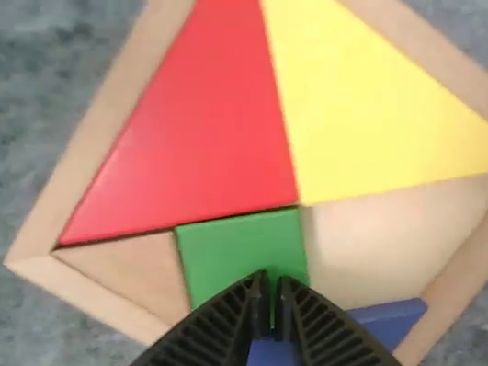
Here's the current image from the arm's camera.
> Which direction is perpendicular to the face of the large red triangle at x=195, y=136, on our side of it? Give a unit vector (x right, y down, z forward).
x=-0.06, y=0.12, z=-0.99
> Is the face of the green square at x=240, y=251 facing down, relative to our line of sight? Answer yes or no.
yes
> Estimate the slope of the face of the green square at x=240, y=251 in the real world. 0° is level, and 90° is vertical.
1 degree
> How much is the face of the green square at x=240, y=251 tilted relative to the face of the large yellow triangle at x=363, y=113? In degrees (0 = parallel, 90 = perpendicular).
1 degree
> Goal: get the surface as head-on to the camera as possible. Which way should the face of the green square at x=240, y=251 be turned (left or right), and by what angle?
turn it 3 degrees right
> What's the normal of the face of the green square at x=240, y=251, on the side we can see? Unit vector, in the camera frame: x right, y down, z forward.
x=-0.05, y=0.15, z=-0.99
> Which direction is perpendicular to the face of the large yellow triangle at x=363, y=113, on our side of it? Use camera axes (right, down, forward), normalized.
x=-0.05, y=0.13, z=-0.99
